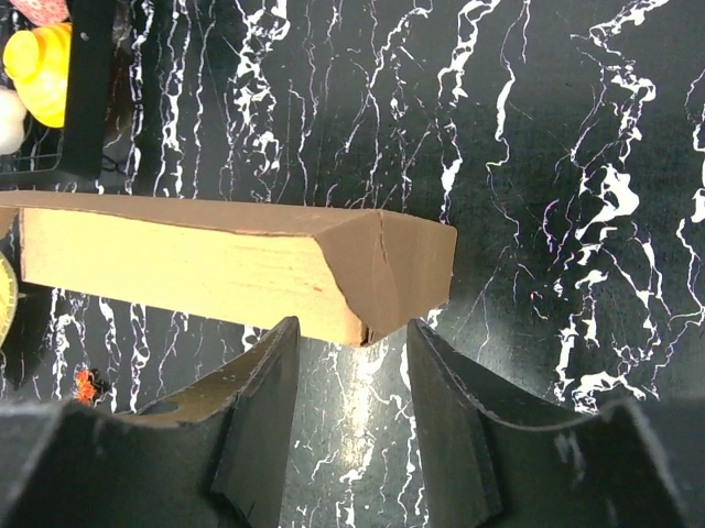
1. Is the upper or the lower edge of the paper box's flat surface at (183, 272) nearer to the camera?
upper
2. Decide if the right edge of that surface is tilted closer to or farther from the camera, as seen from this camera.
closer
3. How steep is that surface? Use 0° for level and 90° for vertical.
13°
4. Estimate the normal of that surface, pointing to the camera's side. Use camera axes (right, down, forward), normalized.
[-0.40, 0.21, -0.89]
